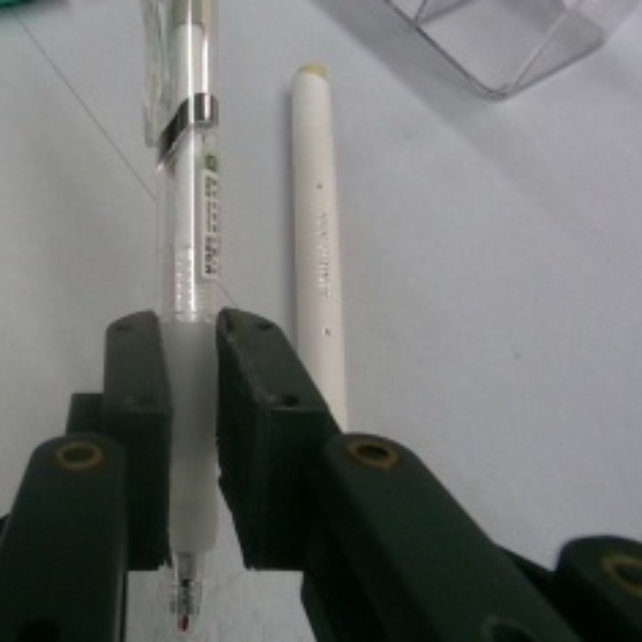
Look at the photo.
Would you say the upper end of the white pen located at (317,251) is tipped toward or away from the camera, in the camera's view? away
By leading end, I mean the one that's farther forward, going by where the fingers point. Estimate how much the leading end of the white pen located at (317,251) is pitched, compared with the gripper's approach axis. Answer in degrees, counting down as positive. -48
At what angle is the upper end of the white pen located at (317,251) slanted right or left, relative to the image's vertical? left by 3°
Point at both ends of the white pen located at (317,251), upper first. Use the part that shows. (307,65) and (326,427)
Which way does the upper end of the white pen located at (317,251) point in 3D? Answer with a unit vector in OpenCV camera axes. [-0.05, -0.91, 0.42]
